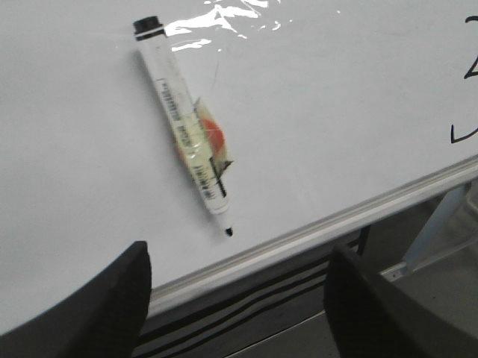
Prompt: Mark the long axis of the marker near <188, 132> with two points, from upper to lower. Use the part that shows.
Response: <144, 18> and <229, 236>

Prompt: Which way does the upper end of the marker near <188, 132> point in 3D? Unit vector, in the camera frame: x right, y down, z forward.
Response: (-0.29, -0.83, -0.47)

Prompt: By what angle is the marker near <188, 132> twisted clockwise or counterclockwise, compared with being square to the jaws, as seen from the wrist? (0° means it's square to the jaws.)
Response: 19° CCW.

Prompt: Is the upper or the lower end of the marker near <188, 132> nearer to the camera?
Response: Upper.

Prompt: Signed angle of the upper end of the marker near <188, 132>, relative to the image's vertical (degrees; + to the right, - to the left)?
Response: -21

